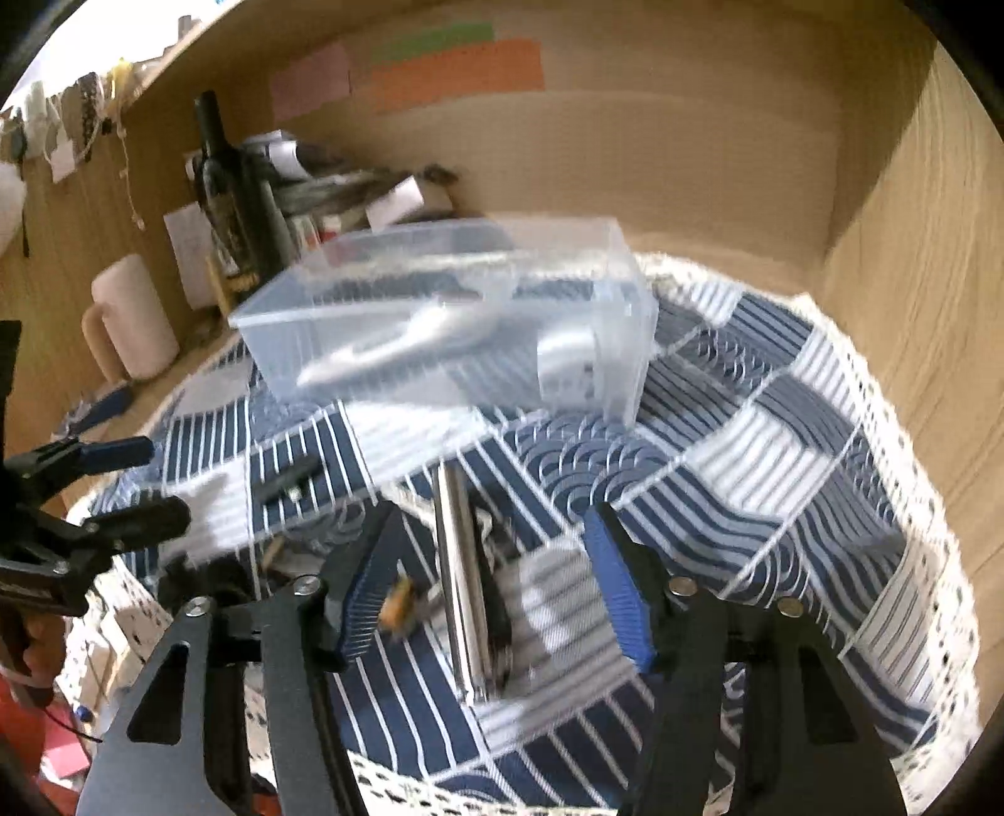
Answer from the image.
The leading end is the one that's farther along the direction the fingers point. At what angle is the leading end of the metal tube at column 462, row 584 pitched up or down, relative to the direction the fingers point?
up by 32 deg
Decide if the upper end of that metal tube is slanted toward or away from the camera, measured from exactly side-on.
away from the camera
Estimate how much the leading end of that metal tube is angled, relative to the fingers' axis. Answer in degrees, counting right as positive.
-10
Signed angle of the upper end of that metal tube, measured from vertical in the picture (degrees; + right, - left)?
-8
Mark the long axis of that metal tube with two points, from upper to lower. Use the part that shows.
column 448, row 463 and column 479, row 703
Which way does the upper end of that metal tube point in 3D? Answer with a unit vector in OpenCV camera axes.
x=-0.17, y=-0.71, z=0.69
